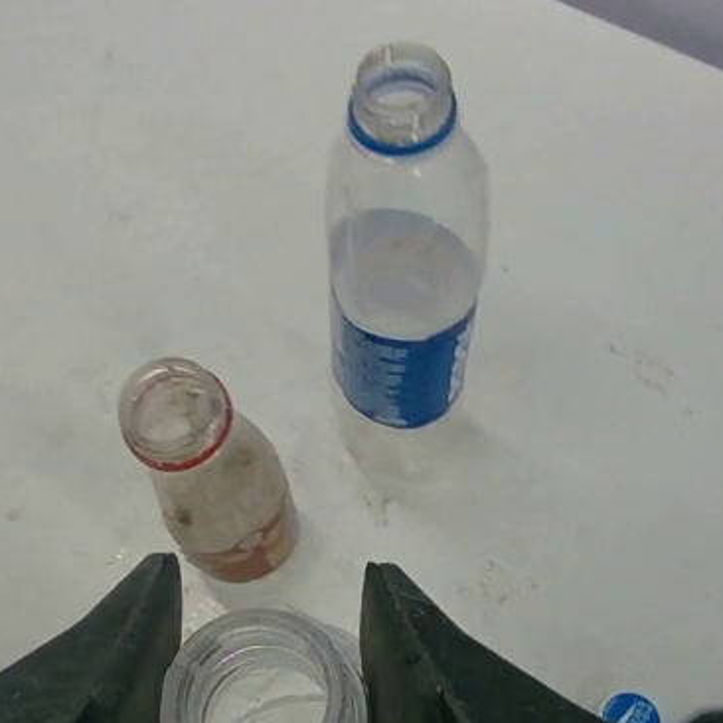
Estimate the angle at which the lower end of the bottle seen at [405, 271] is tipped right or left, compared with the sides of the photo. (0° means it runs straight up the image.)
3° left

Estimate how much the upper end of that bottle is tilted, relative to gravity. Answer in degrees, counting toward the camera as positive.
-8

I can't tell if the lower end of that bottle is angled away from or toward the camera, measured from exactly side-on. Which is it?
away from the camera

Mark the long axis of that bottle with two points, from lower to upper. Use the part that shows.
[395, 477] and [415, 42]

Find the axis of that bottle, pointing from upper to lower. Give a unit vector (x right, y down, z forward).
x=0.01, y=0.60, z=0.80

